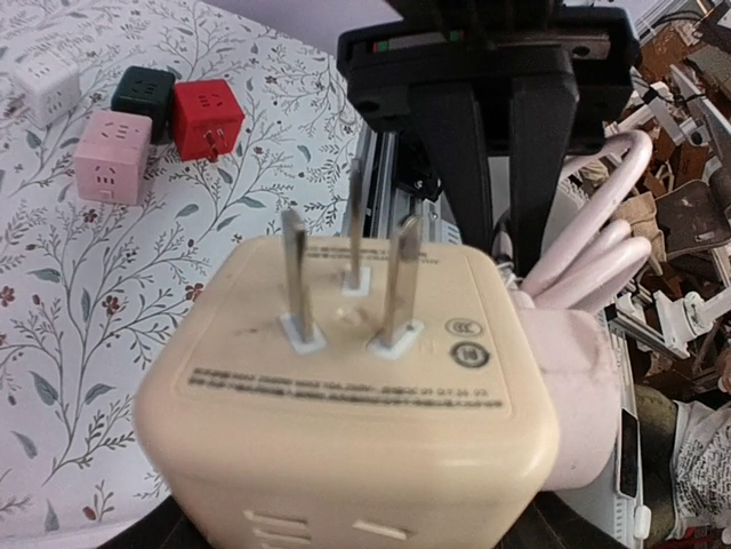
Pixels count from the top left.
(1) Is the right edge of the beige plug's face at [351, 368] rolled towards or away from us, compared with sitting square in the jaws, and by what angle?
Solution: 1 degree away from us
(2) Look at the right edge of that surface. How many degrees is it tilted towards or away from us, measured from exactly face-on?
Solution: 0 degrees
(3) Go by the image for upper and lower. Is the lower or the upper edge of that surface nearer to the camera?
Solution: The lower edge
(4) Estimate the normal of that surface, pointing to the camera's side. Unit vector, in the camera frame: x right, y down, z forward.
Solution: (0.03, -0.84, -0.54)
